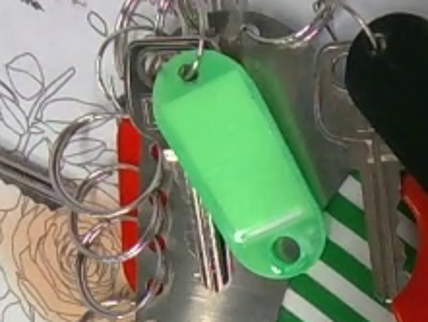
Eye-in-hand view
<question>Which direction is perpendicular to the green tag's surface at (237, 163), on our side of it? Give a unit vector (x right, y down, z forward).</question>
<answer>(-0.30, 0.18, -0.94)</answer>
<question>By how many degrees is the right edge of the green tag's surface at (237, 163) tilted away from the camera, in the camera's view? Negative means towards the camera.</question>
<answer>-16</answer>
